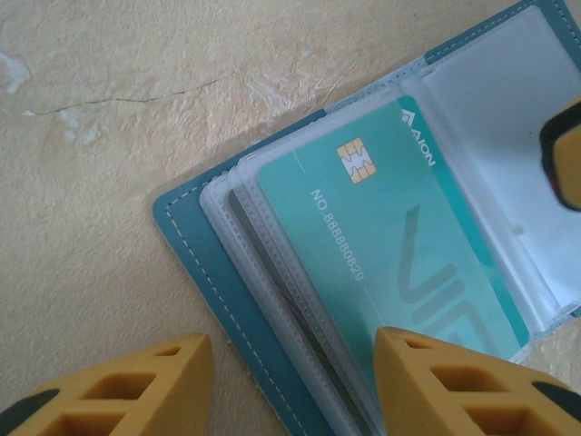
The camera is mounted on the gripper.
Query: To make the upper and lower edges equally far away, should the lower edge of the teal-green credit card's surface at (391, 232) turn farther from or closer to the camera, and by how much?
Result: turn it 1 deg farther from the camera
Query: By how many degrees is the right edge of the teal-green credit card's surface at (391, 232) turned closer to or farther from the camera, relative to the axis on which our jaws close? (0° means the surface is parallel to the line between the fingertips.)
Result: 14 deg farther from the camera
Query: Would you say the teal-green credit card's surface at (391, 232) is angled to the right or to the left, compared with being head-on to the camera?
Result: to the right
